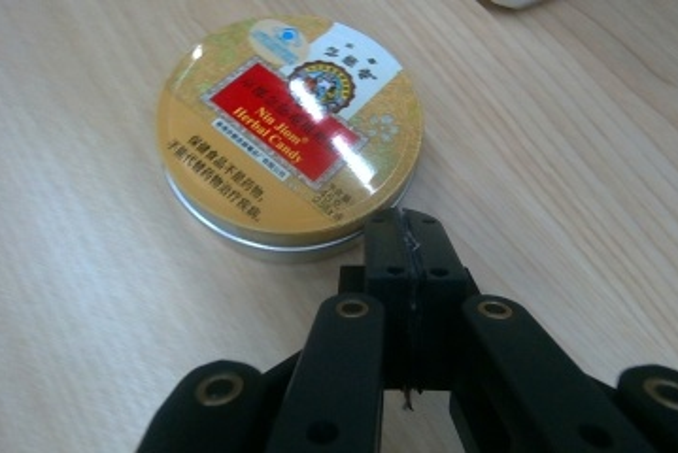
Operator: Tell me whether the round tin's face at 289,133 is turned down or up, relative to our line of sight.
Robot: up
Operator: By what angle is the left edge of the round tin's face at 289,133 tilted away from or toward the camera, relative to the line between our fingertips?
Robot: toward by 6 degrees
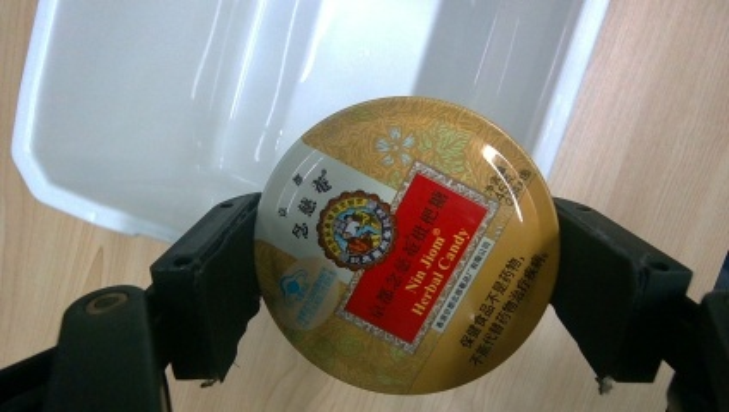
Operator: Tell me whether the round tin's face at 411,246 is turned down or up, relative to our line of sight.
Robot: down
